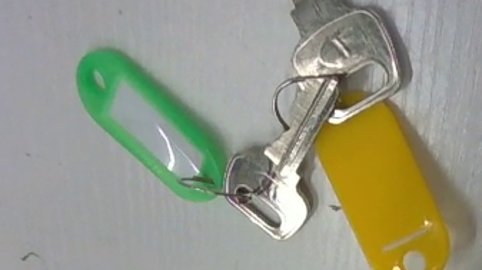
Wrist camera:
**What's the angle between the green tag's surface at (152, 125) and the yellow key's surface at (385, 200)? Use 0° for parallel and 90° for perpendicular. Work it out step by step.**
Normal (right, down, forward): x=-0.61, y=0.27, z=-0.75
Other normal: x=-0.59, y=0.07, z=-0.80
Result: 12 degrees

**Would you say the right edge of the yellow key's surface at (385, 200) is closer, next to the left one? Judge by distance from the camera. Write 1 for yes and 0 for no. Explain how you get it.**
Normal (right, down, forward): x=-0.59, y=0.07, z=-0.80
Result: 1

